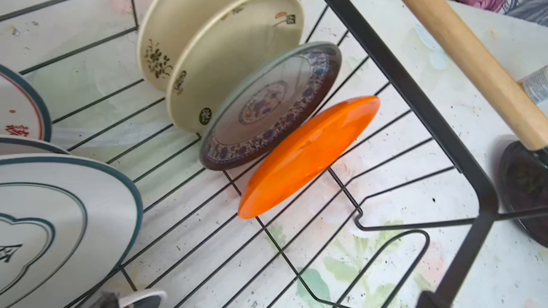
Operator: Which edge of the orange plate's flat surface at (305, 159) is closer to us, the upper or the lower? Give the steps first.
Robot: Normal (right, down, forward): (0.57, 0.75, -0.34)
Result: Upper
